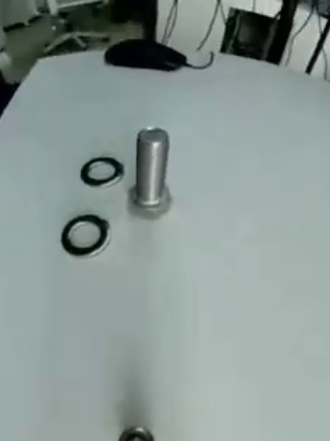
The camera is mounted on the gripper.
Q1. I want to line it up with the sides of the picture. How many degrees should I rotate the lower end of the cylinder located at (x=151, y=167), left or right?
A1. turn it right by 4 deg

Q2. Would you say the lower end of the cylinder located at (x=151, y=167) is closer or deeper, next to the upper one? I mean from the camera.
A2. deeper

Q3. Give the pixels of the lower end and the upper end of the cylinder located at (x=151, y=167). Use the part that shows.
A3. (x=149, y=207) and (x=154, y=128)

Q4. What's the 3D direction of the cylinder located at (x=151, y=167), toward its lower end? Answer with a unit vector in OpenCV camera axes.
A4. [-0.09, 0.61, 0.79]

